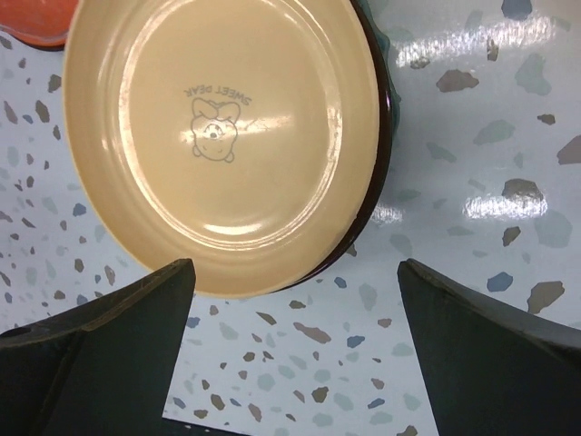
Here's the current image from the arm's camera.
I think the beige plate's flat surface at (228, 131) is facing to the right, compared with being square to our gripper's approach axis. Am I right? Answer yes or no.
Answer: no
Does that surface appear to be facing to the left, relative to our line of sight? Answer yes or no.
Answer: yes
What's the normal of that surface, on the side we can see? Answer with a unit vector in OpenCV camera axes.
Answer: (-0.41, 0.24, -0.88)
